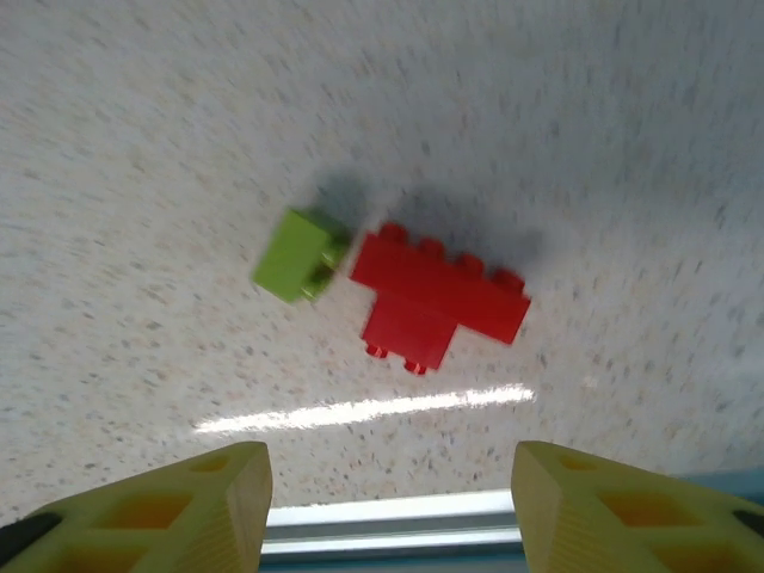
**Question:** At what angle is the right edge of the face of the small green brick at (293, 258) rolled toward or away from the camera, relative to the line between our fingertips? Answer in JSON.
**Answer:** {"direction": "toward", "degrees": 8}

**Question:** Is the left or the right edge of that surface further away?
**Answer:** The left edge

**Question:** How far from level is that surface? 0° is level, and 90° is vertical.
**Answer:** 1 deg

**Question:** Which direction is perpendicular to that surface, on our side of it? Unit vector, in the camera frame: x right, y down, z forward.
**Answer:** x=-0.15, y=0.14, z=-0.98

